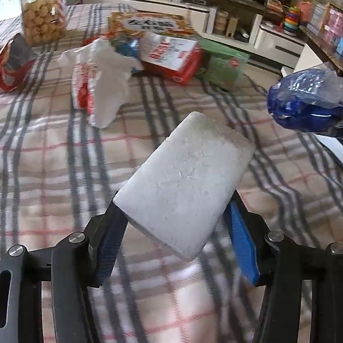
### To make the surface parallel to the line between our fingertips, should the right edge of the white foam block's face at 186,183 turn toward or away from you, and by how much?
turn it 5 deg toward me

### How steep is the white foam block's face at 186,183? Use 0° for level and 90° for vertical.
3 deg

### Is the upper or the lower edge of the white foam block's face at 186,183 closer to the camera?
lower

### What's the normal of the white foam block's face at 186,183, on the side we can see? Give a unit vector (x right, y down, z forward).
(0.08, -0.51, -0.86)

